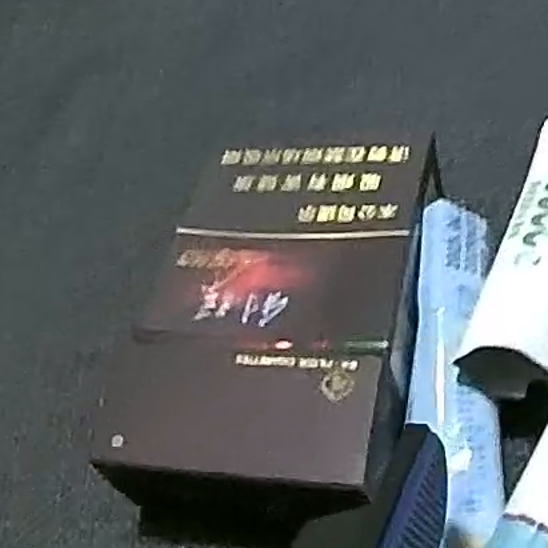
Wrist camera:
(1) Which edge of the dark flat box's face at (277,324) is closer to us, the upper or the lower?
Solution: lower
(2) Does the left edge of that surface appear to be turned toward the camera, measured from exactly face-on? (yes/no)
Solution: no
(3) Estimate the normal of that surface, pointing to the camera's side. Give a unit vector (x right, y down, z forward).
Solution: [-0.29, -0.65, -0.70]
